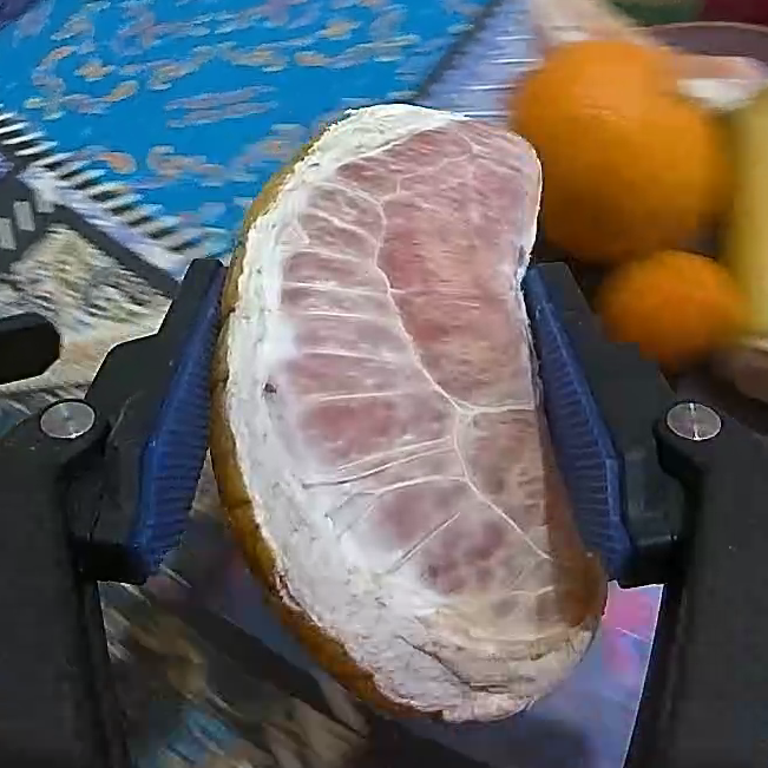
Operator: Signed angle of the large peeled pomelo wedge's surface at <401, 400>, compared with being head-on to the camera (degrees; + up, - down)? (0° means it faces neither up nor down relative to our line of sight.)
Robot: 21
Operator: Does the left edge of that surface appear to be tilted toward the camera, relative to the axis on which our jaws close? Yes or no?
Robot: Yes.
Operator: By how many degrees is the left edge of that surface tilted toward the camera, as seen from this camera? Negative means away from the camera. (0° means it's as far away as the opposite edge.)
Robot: 20
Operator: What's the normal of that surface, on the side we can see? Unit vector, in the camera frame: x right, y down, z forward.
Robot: (0.30, -0.36, -0.88)
